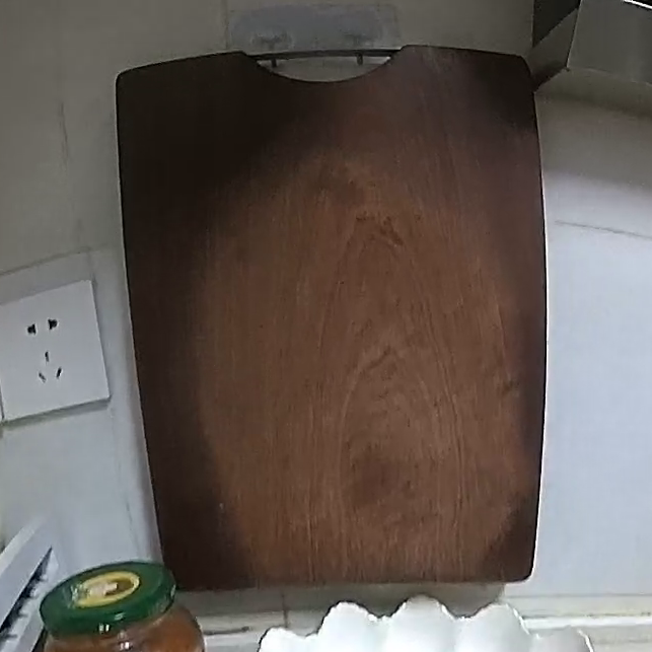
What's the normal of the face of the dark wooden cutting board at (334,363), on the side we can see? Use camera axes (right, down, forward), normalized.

[0.00, 0.00, -1.00]

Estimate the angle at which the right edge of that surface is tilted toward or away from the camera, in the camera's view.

1° away from the camera

